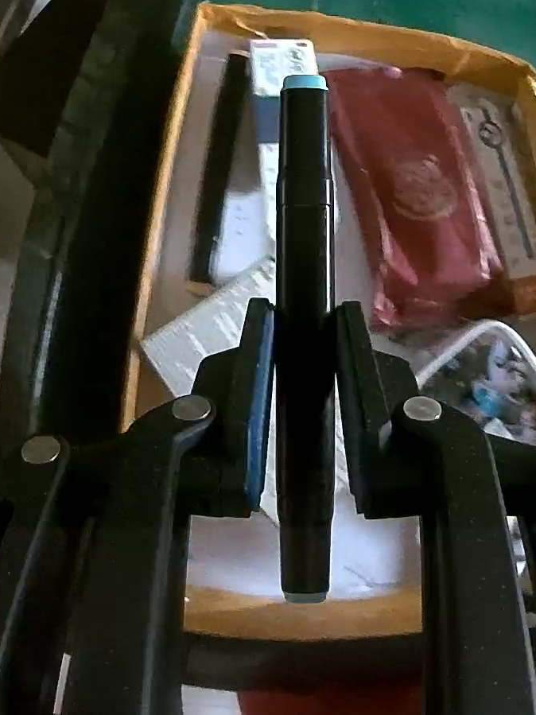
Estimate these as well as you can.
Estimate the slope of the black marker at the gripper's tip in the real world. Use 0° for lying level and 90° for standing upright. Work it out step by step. Ends: lower (308, 600); upper (302, 75)
Axis, upper to lower (right, down, forward): x=0.01, y=1.00, z=0.06
Up: x=0.09, y=-0.07, z=-0.99
Result: 7 deg
